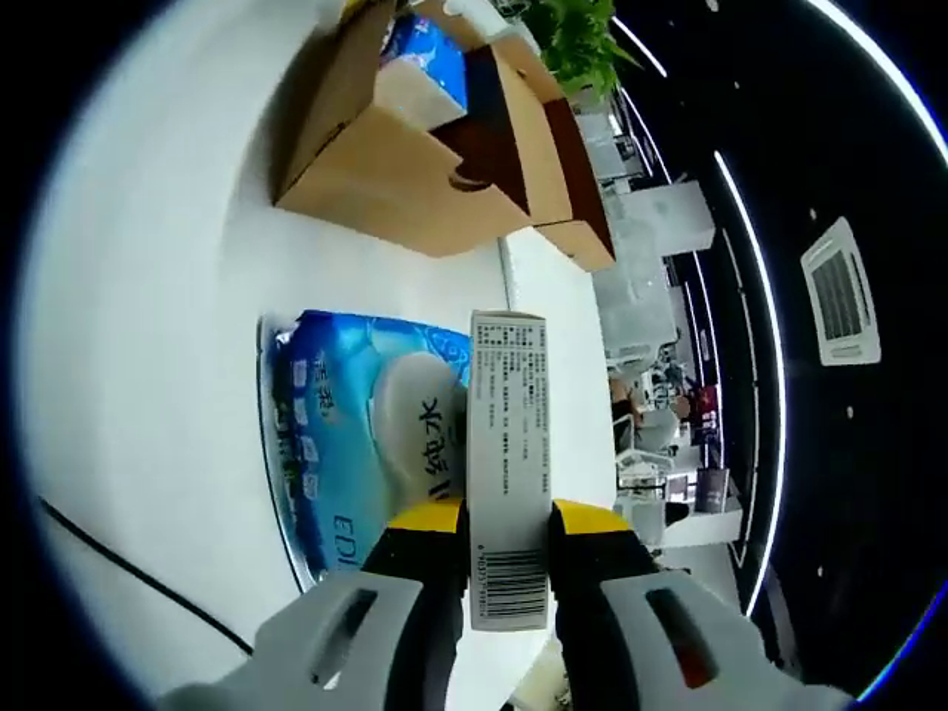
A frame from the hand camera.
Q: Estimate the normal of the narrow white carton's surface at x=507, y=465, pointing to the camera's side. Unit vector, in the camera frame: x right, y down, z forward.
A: [0.04, -0.26, -0.96]
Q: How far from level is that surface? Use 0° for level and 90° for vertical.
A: 53 deg.
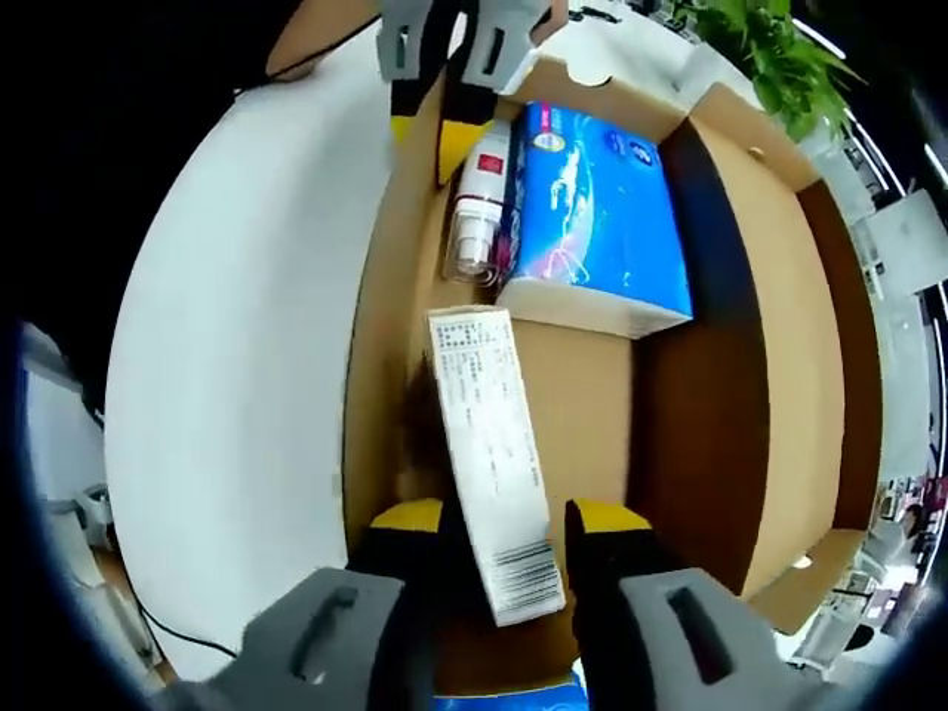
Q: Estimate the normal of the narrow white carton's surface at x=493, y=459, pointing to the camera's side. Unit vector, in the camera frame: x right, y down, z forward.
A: [0.16, -0.27, -0.95]
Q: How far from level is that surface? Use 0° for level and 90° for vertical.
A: 5 deg.
